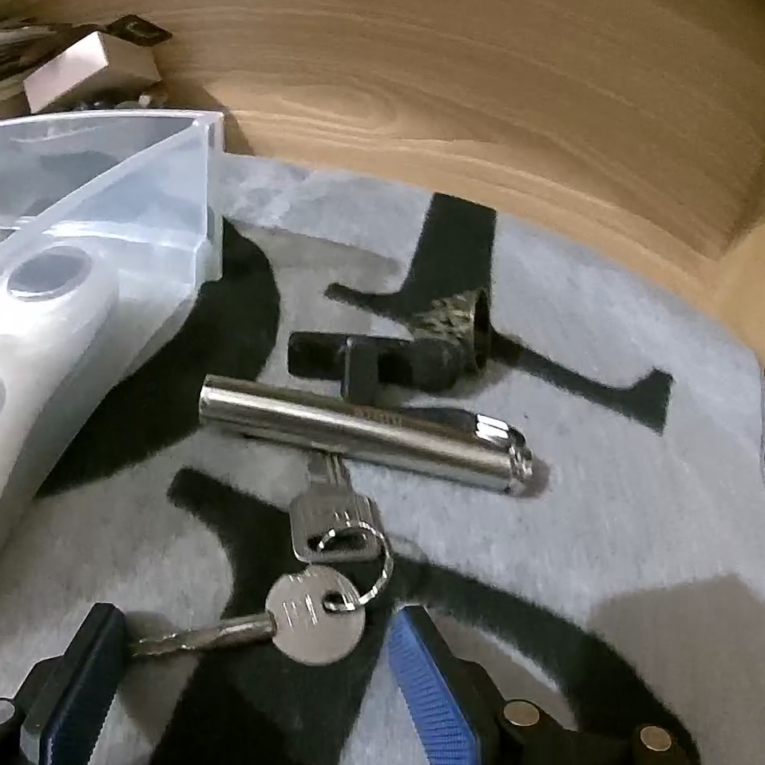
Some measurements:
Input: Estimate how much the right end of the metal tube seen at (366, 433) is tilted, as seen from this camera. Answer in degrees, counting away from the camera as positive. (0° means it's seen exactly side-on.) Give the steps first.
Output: Ends: right (532, 471); left (198, 402)
Axis, left to right (right, down, forward): [0.98, 0.19, 0.10]
Result: 6
